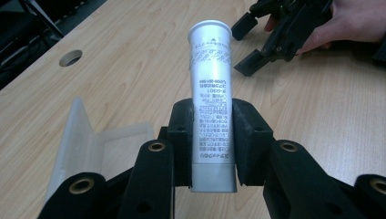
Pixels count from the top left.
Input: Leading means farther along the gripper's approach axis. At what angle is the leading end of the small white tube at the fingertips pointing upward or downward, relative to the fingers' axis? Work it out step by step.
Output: Ends: upper [212, 20]; lower [213, 192]
Axis, lower to upper (right, down, forward): x=0.02, y=-0.96, z=0.28
Fingers: x=0.00, y=-0.32, z=0.95
Result: 55° up
